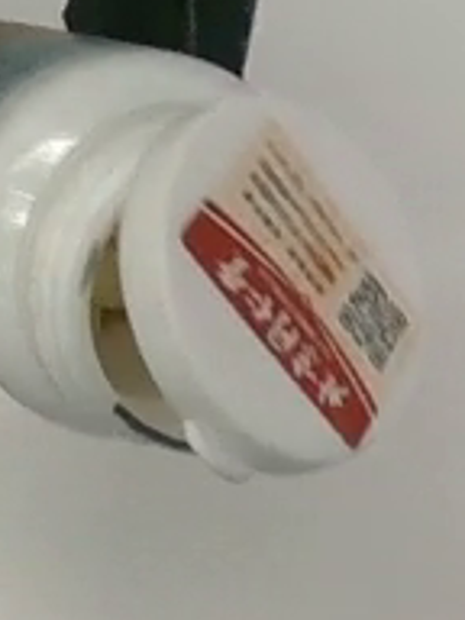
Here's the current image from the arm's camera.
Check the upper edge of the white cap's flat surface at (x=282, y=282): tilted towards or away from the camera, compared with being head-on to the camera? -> Away.
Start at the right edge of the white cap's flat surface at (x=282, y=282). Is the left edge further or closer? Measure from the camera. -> Closer.
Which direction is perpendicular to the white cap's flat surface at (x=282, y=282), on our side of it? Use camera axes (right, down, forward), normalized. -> x=0.61, y=-0.14, z=-0.78
